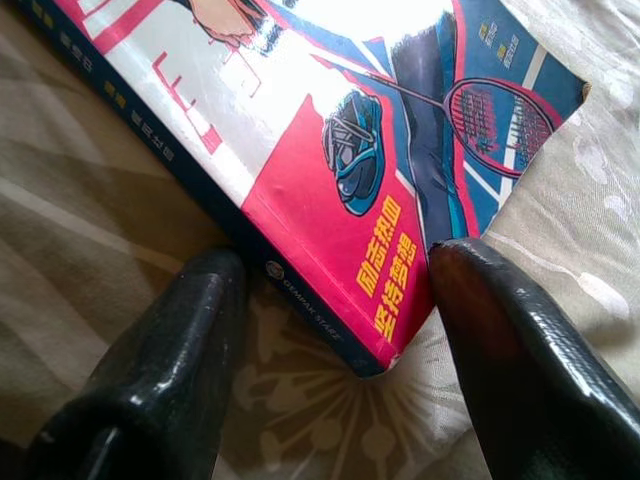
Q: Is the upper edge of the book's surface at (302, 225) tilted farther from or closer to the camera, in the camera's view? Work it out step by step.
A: Normal (right, down, forward): (0.47, -0.29, -0.84)
Result: Farther.
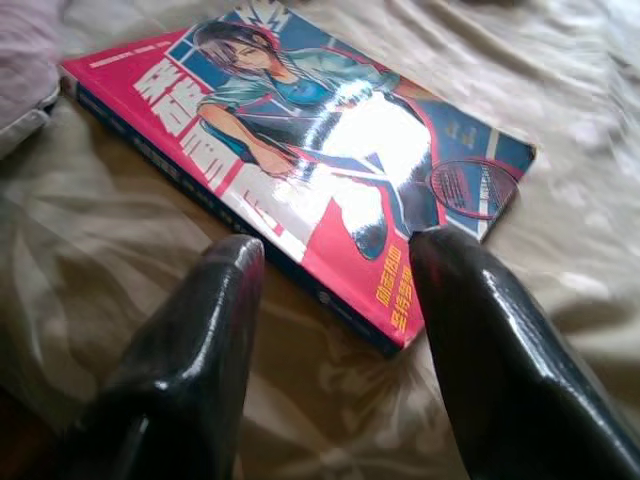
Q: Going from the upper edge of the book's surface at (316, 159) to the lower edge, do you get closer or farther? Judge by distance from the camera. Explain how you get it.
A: Normal (right, down, forward): (0.20, -0.56, -0.81)
Result: Closer.
